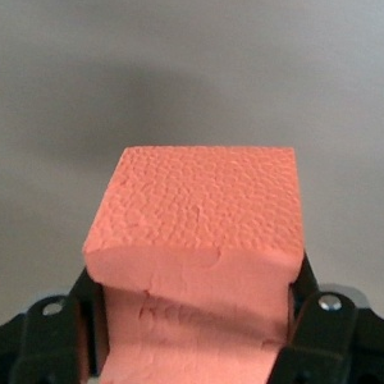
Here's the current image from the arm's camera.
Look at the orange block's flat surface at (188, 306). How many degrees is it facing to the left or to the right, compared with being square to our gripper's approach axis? To the left by 4°.
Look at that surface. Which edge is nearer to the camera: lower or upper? The upper edge.
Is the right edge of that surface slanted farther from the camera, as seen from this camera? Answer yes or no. No.
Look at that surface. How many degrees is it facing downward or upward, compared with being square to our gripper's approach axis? Downward by 6°.
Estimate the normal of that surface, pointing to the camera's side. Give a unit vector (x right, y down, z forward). [-0.13, 0.43, -0.89]
